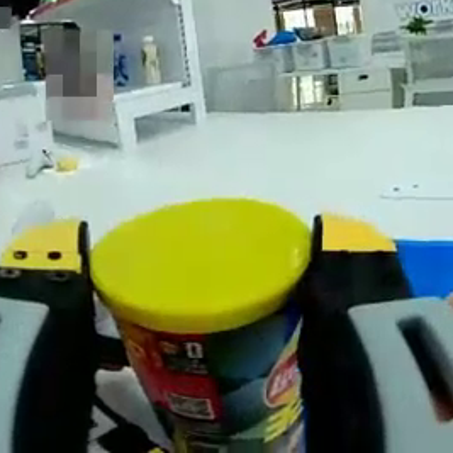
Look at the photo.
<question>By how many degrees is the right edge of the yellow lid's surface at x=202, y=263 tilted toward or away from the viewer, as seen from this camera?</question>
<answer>2° toward the viewer</answer>
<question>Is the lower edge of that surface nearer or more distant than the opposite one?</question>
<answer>nearer</answer>
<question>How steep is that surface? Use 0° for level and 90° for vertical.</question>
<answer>8°</answer>
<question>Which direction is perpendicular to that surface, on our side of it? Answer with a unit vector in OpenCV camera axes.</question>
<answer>x=0.00, y=-0.82, z=-0.57</answer>
